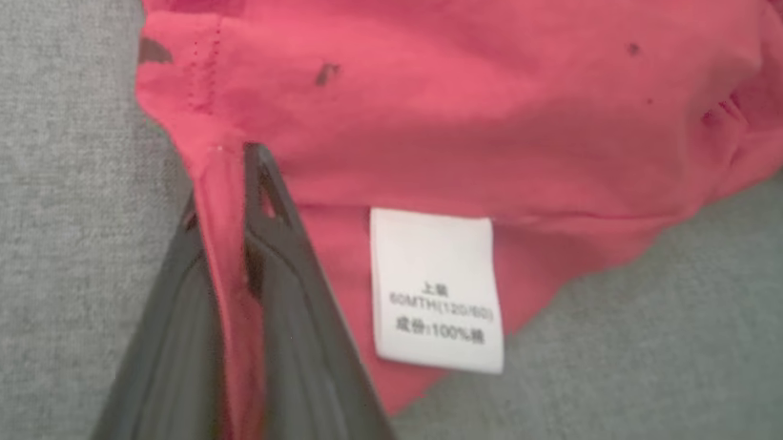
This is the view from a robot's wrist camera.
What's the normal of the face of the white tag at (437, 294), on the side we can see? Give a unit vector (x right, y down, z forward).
[0.31, -0.35, -0.88]

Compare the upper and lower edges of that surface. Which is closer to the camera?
lower

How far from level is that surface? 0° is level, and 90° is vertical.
11 degrees

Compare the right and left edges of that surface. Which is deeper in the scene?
right

